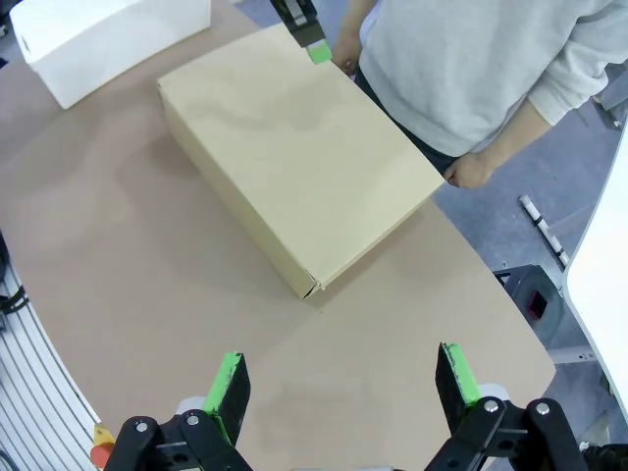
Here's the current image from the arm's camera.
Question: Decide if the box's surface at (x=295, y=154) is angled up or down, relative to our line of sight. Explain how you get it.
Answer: Normal (right, down, forward): x=0.16, y=-0.30, z=-0.94
Result: up

